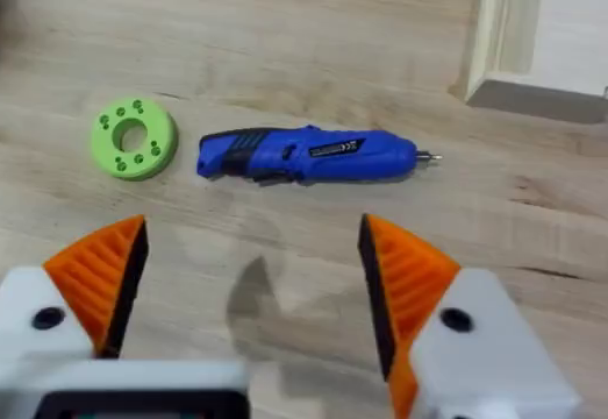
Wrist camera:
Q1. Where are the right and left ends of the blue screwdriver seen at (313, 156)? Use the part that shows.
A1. (441, 159) and (197, 153)

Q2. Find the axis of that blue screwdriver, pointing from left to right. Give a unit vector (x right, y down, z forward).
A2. x=1.00, y=0.05, z=-0.03

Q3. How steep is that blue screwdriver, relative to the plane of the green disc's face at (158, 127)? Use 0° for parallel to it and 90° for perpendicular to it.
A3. 2 degrees

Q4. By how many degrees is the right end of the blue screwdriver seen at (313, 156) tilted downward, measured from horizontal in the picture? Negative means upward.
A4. 2

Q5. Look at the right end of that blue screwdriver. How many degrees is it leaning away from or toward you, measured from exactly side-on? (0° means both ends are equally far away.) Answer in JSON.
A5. {"direction": "toward", "degrees": 1}

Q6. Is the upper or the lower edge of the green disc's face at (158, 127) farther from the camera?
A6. upper

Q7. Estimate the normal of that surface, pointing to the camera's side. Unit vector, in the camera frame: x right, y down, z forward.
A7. x=0.02, y=-0.20, z=-0.98

